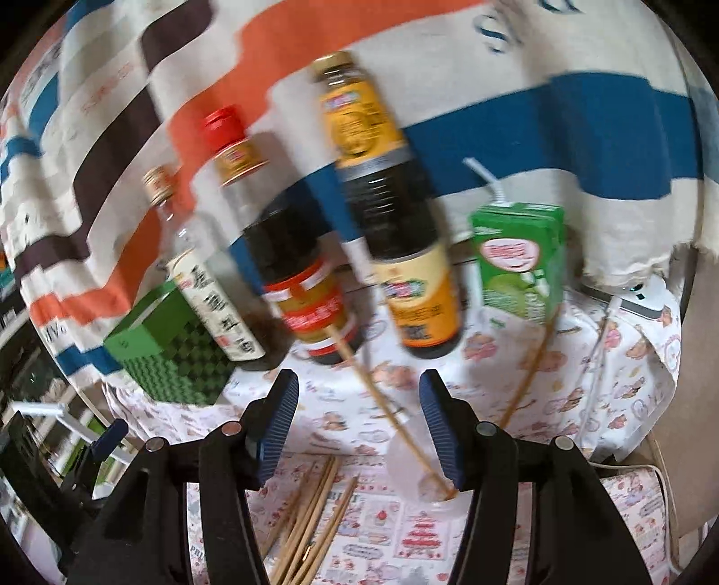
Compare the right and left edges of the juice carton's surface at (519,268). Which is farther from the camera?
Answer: left
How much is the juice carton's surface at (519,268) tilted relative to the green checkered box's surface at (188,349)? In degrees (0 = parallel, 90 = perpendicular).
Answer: 45°
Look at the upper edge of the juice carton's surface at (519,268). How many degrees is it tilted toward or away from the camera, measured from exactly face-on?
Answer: 31° toward
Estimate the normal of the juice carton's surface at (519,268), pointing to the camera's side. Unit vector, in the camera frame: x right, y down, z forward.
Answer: [-0.78, 0.52, -0.35]
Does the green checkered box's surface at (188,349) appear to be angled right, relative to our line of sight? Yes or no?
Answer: yes
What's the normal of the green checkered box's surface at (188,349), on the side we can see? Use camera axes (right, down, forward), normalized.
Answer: [0.92, -0.20, -0.34]
